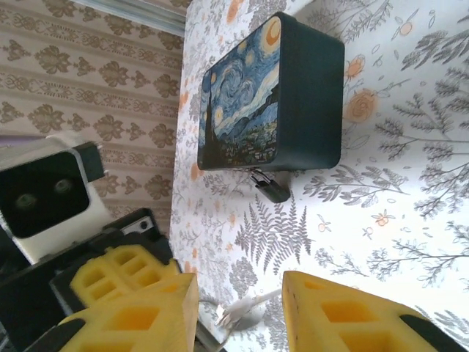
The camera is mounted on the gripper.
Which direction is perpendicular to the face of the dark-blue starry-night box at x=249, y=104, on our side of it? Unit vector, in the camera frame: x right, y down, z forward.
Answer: (-0.88, -0.06, -0.48)
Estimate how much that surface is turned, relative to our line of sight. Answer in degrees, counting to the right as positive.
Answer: -60
